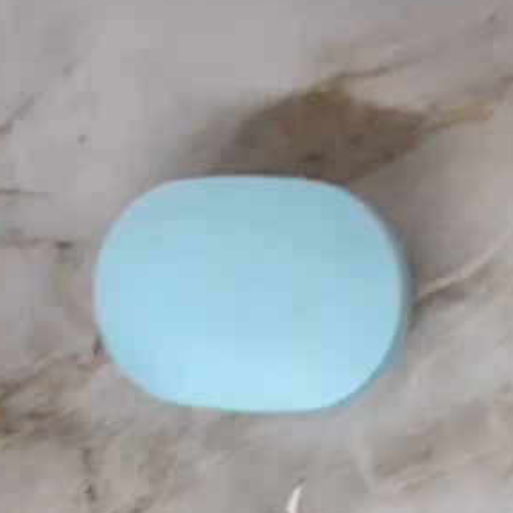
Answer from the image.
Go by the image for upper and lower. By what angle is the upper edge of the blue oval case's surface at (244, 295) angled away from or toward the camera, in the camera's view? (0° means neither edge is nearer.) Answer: 3 deg away from the camera.
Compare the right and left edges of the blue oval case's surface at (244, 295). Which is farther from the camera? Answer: The left edge.
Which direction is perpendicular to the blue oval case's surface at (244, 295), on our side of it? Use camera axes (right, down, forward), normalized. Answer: x=-0.26, y=-0.07, z=-0.96
